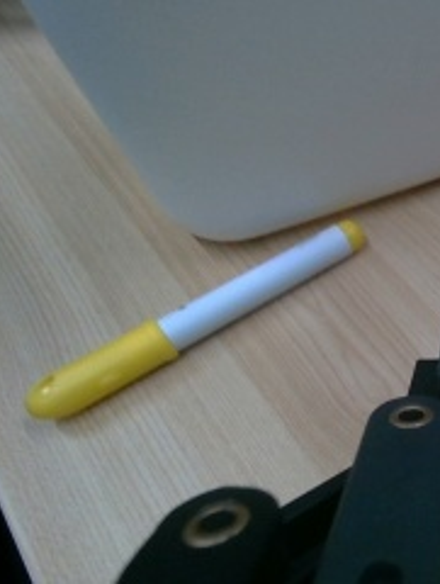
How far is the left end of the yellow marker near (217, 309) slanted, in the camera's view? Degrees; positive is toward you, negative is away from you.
3

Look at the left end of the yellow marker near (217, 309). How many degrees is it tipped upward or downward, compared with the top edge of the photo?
29° downward

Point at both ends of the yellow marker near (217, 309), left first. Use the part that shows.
(29, 413) and (361, 228)

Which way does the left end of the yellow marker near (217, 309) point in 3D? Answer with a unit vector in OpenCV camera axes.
[-0.85, 0.52, -0.07]

